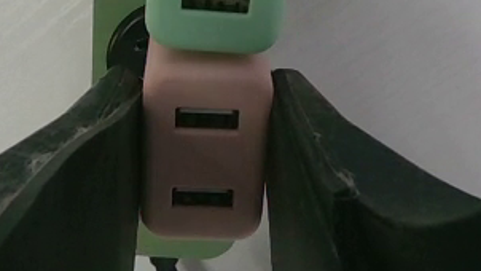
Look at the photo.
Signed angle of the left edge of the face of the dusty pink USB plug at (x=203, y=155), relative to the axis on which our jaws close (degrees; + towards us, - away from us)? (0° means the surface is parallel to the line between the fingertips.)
0
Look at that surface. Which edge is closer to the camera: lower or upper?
Upper
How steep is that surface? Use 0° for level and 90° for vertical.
4°
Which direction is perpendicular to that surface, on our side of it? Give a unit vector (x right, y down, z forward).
(0.04, 0.48, -0.88)
